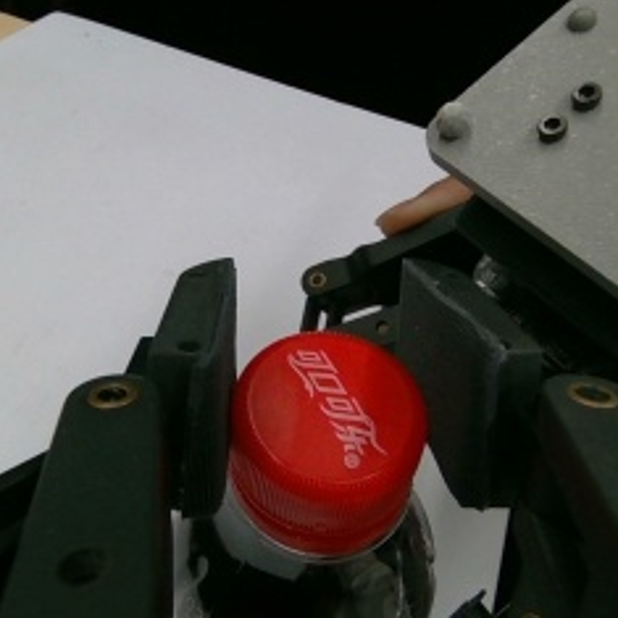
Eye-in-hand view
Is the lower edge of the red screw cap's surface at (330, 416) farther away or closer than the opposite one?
Closer.

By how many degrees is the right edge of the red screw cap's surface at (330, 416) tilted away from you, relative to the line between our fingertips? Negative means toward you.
2

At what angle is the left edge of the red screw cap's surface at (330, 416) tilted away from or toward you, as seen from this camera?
7 deg toward me.

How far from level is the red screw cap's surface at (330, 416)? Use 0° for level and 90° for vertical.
6 deg.

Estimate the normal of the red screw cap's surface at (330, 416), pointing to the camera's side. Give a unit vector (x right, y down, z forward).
x=0.08, y=-0.65, z=-0.76

